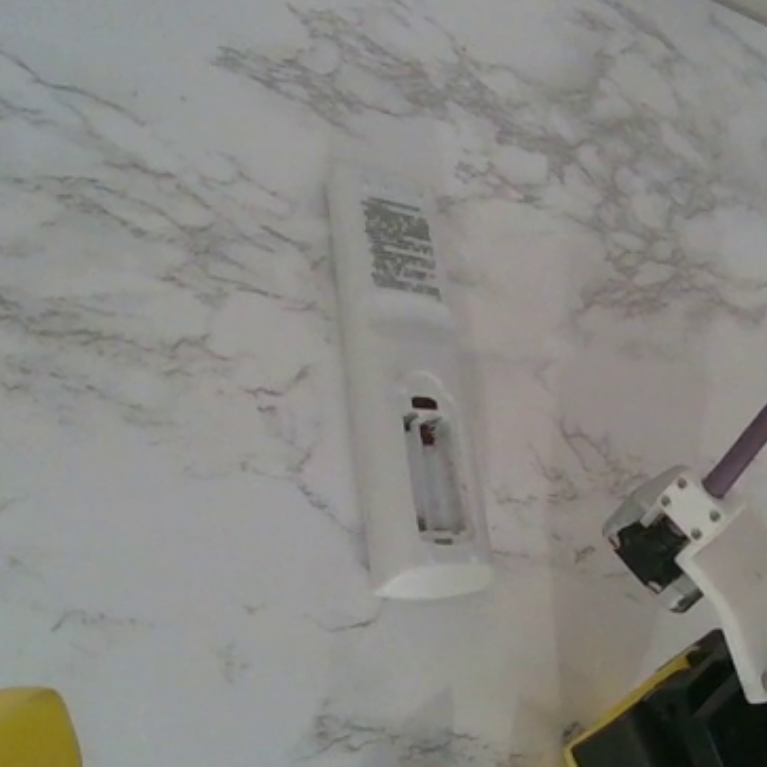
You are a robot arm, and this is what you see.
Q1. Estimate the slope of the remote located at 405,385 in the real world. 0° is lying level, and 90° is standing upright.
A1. 2 degrees.

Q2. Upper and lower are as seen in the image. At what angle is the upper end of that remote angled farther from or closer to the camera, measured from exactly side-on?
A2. Farther by 24 degrees.

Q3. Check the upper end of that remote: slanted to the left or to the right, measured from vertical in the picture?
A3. Left.

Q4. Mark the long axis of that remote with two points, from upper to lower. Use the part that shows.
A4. 370,157 and 438,601

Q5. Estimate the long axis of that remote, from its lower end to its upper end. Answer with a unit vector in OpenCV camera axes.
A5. [-0.13, -0.91, 0.39]

